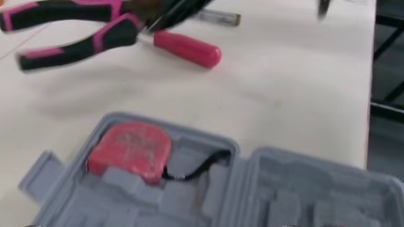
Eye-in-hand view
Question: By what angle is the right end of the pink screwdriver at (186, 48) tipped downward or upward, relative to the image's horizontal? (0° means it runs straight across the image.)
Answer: Downward by 21 degrees

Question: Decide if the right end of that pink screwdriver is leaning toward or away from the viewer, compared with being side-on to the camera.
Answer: Toward the viewer

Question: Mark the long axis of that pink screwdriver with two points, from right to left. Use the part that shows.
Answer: (220, 61) and (153, 36)

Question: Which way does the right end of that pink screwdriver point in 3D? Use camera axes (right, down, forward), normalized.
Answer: (0.87, 0.40, -0.29)

